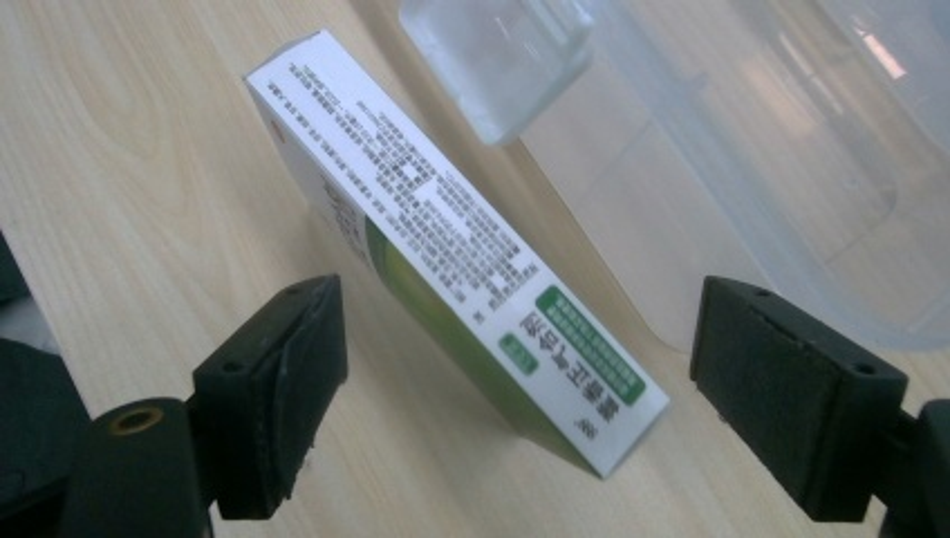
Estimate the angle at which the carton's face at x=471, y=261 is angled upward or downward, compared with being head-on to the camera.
12 degrees upward
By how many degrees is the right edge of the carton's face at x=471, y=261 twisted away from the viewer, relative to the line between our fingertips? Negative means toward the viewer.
7
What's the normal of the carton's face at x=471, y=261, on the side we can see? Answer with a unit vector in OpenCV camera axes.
[0.14, -0.19, -0.97]
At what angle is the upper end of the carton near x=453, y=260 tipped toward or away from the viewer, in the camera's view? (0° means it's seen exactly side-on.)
5 degrees away from the viewer
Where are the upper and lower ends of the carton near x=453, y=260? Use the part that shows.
x=272, y=52 and x=627, y=460
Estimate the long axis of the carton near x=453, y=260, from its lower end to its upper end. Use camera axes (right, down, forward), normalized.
[-0.66, -0.75, 0.02]
